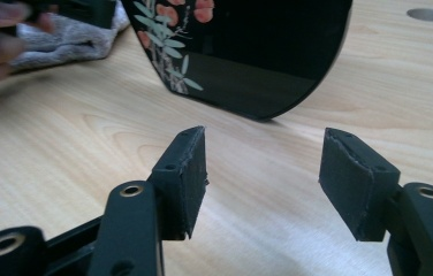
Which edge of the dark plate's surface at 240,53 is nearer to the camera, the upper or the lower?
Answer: upper
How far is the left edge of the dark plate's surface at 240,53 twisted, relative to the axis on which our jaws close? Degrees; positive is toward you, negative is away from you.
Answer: -31
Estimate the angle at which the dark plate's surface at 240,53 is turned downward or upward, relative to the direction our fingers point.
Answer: down by 25°
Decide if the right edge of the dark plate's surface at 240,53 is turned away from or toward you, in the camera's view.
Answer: toward
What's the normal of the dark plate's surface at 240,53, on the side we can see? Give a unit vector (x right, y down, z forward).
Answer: (-0.58, 0.58, -0.57)
